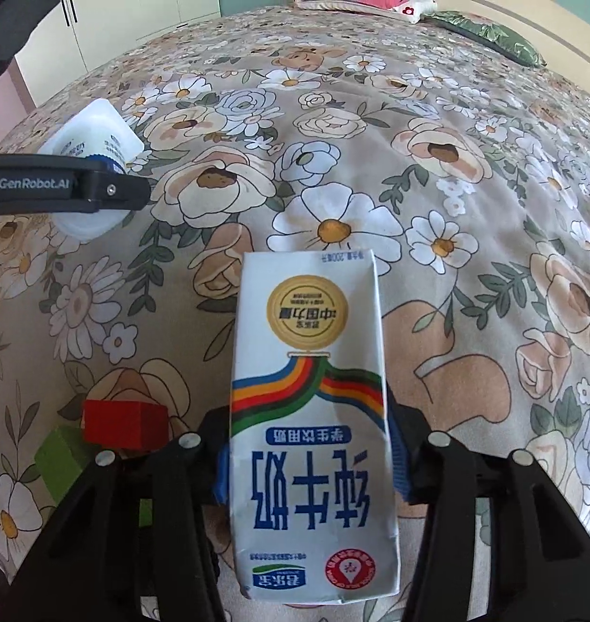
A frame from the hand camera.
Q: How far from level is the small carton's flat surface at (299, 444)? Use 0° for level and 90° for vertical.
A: 3°
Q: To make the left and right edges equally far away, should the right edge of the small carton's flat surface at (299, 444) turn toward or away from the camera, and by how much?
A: turn it away from the camera by 4°
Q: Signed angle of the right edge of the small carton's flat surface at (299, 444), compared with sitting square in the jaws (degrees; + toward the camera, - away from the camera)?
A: 1
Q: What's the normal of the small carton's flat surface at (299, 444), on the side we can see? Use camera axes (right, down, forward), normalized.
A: (-0.08, -0.46, -0.89)
